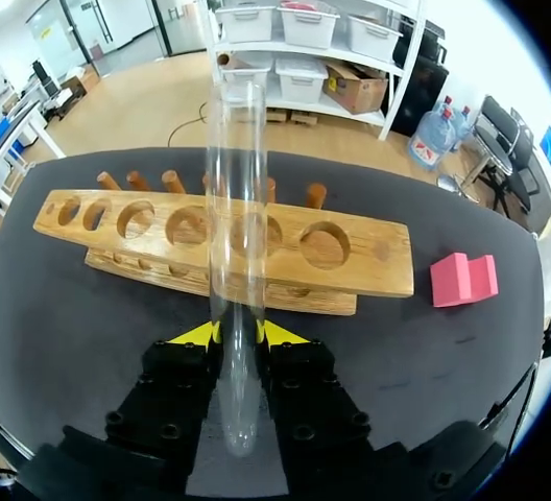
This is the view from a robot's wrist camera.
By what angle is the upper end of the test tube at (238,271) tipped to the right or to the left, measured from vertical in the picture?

0 degrees

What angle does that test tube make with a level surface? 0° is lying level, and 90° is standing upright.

23 degrees

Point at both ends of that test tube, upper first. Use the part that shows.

(239,82) and (240,456)

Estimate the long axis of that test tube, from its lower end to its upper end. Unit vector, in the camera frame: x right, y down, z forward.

(0.00, -1.00, -0.04)

